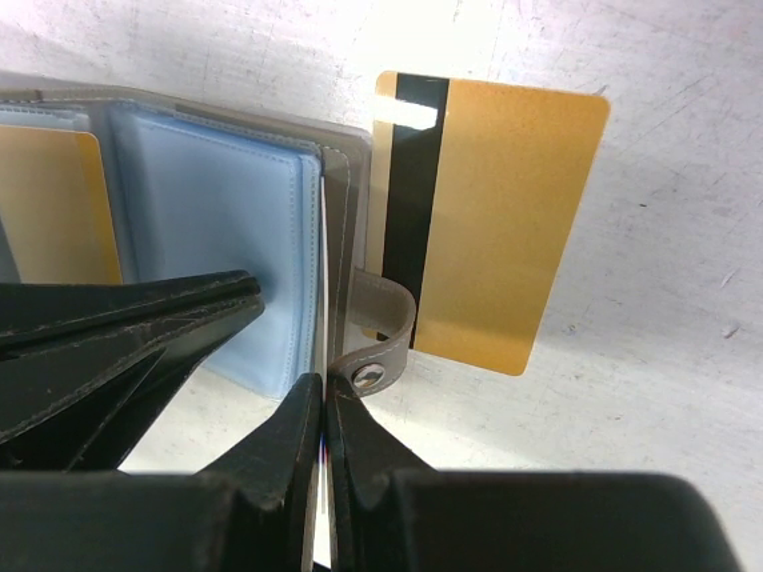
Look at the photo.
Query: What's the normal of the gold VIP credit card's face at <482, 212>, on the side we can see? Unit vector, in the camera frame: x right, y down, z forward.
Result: (-0.29, 0.53, -0.80)
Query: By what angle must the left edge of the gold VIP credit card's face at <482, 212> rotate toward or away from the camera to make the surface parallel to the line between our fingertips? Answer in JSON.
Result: {"turn": "toward", "degrees": 21}
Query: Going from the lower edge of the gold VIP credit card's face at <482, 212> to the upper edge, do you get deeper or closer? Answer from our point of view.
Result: closer
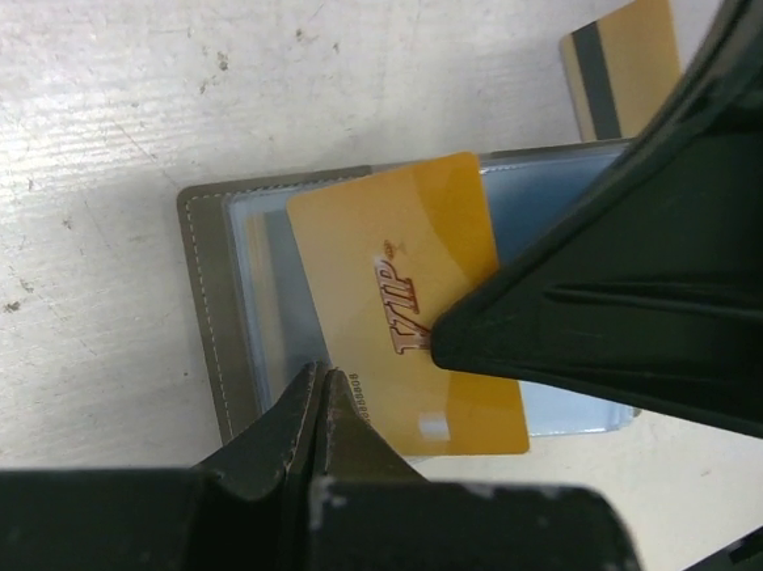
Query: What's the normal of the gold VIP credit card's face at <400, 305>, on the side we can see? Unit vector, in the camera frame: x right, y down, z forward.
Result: (-0.25, 0.27, -0.93)
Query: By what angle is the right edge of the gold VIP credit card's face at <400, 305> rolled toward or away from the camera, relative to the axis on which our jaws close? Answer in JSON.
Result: {"direction": "toward", "degrees": 18}
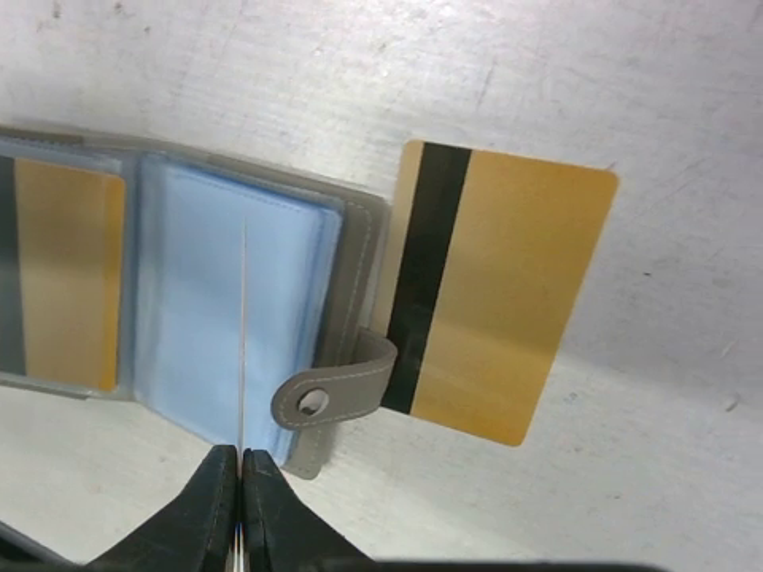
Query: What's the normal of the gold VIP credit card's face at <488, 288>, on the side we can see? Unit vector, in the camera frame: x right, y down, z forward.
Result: (-0.26, 0.34, -0.90)
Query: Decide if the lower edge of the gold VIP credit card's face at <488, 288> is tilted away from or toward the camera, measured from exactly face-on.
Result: away
